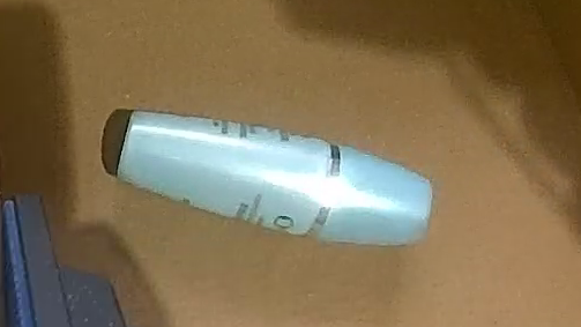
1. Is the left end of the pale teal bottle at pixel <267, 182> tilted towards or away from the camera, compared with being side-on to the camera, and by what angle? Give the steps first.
Ends: left <102, 141>; right <430, 219>
Axis, right to left (right, down, forward): (-0.96, -0.23, -0.19)
Result: 10° towards the camera
